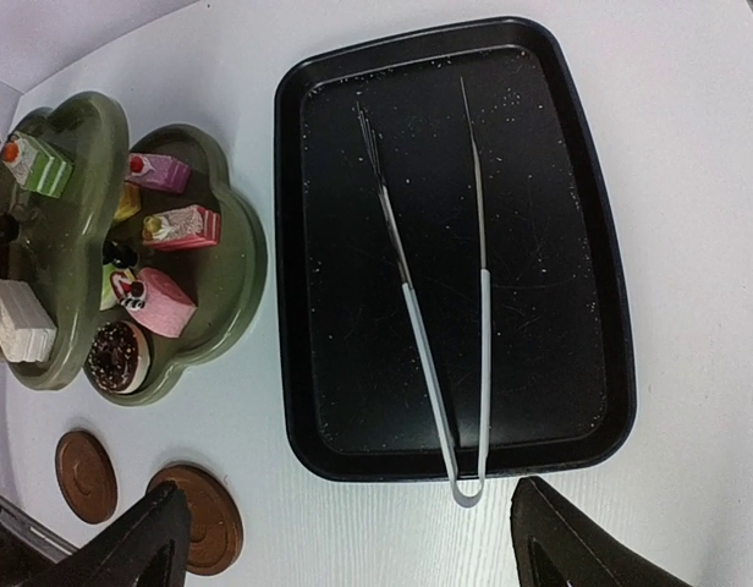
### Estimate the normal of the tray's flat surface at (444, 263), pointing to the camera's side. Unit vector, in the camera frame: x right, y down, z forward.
(-0.25, -0.13, -0.96)

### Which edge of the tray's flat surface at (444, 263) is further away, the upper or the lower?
The upper edge

